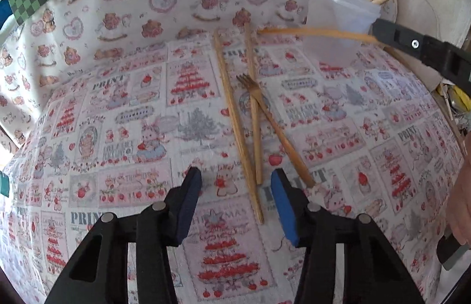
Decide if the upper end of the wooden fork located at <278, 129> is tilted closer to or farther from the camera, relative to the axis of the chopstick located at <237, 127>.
Closer
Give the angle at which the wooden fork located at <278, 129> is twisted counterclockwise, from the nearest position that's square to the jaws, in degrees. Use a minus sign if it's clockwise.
32
